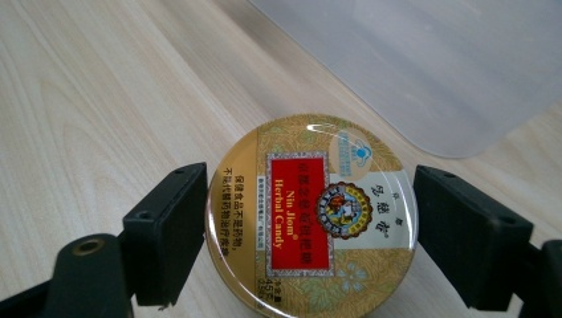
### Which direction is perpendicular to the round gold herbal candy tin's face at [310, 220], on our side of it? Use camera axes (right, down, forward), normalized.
x=-0.05, y=-0.33, z=-0.94

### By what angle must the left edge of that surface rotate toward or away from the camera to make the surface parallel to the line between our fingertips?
Turn it 3° toward the camera.

